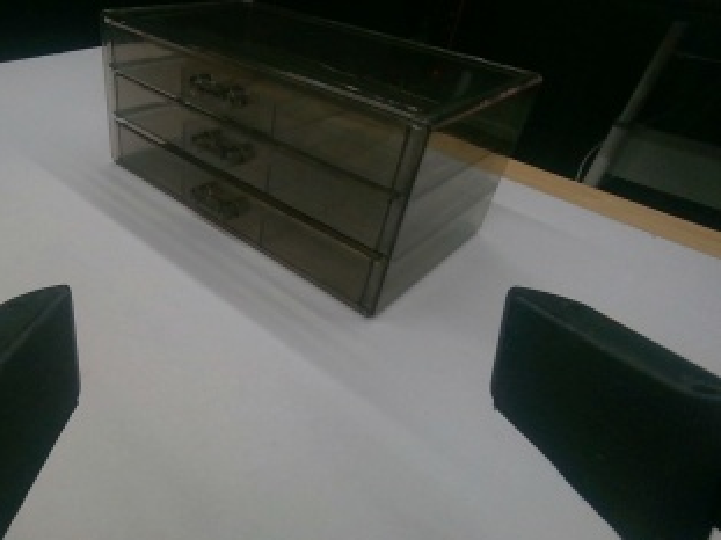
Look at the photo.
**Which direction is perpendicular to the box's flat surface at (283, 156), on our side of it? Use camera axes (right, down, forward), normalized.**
x=-0.55, y=0.37, z=-0.75

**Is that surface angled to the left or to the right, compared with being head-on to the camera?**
Left.

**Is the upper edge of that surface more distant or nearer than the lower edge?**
Nearer.

